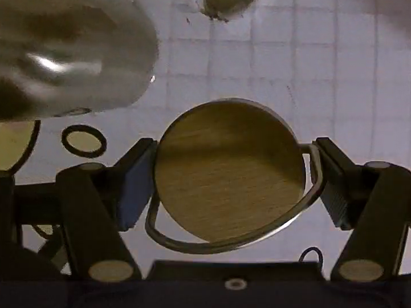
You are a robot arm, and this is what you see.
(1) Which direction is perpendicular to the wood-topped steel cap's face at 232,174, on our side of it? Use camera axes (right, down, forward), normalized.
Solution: x=-0.11, y=0.12, z=-0.99
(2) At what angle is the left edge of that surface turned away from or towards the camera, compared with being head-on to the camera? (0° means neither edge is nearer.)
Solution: Away by 2 degrees.
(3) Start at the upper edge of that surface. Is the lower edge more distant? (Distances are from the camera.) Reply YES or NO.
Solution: YES
